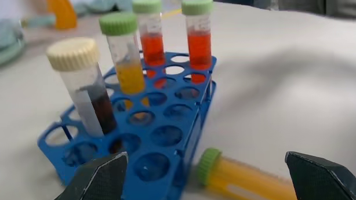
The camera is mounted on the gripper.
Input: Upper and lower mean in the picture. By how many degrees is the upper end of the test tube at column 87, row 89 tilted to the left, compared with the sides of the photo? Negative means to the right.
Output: 22
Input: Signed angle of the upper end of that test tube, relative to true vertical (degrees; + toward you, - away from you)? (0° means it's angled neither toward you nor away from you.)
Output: 2
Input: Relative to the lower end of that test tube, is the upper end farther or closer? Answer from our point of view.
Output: closer
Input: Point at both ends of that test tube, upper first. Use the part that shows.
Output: column 67, row 39 and column 105, row 134
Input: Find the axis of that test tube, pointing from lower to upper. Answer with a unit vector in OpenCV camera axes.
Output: (-0.07, -0.82, -0.57)
